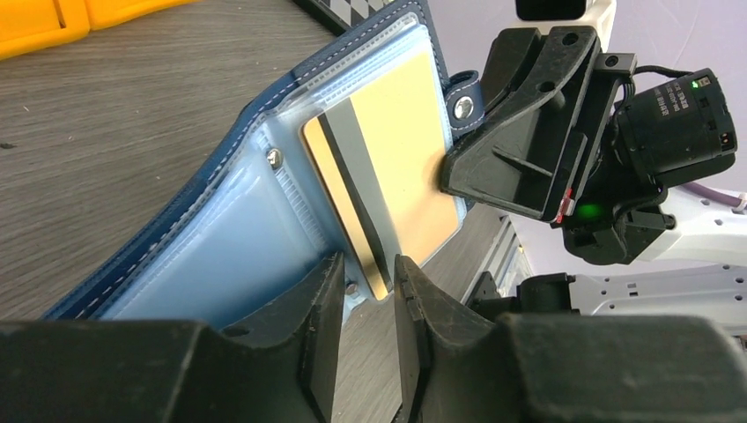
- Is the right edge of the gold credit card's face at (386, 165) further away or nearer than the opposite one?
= further away
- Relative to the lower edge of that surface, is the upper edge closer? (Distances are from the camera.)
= yep
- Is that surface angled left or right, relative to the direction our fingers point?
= right
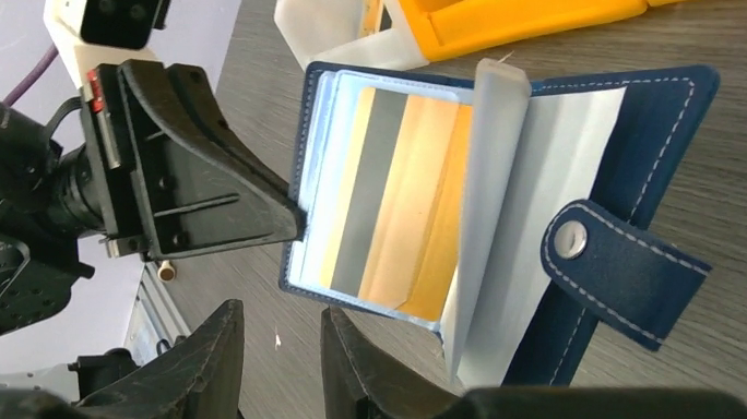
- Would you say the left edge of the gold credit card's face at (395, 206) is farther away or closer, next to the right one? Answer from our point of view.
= farther away
